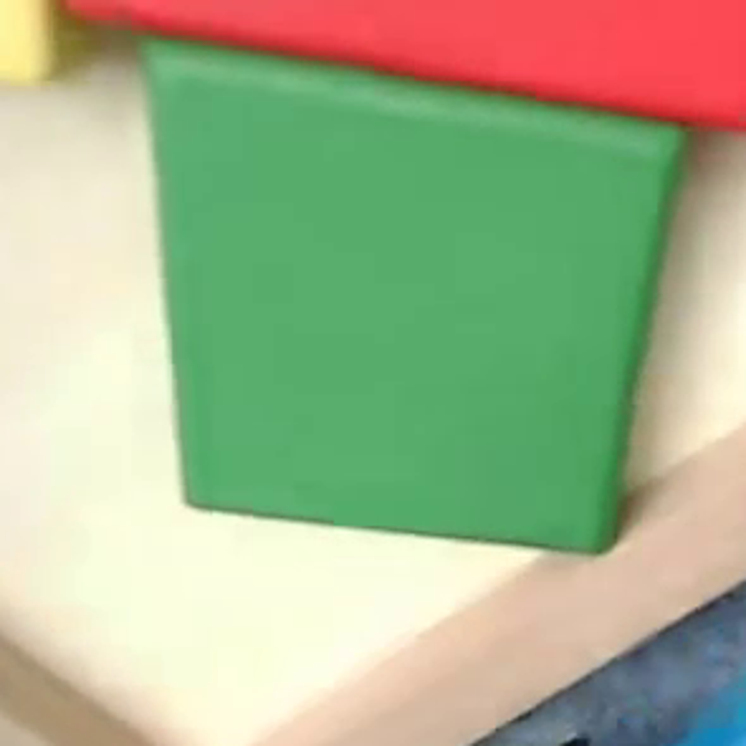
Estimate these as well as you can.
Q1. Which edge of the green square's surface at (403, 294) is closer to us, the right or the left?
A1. the right edge

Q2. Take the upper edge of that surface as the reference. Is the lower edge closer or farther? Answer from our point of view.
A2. farther

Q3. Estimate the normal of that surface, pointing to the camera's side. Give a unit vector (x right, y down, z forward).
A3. [-0.17, 0.43, -0.89]

